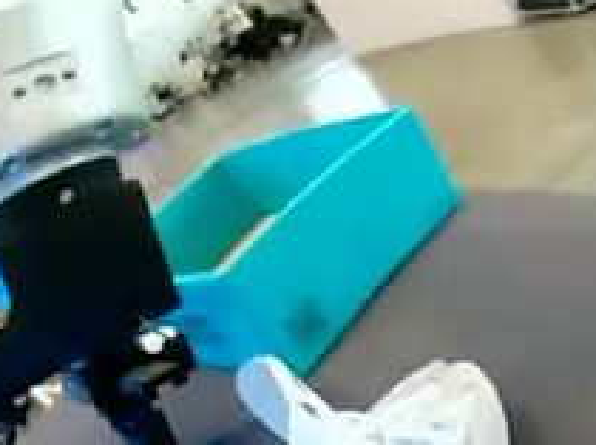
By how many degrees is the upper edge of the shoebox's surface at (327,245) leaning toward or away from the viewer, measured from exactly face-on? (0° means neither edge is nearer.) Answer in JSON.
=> {"direction": "away", "degrees": 2}
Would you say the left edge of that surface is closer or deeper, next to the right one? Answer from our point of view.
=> closer
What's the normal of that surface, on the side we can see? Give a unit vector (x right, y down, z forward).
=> [0.62, -0.07, -0.78]
